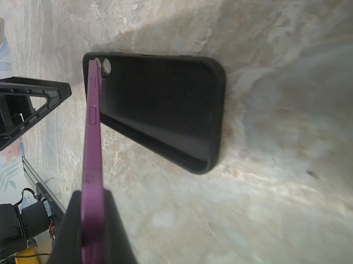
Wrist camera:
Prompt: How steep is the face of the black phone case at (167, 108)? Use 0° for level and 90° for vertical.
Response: 1 degree.

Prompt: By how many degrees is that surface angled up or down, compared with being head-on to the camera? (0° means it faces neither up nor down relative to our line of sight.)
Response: Down by 16 degrees.

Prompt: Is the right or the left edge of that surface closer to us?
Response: The right edge.

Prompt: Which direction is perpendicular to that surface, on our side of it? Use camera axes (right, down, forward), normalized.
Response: x=-0.58, y=0.28, z=-0.76

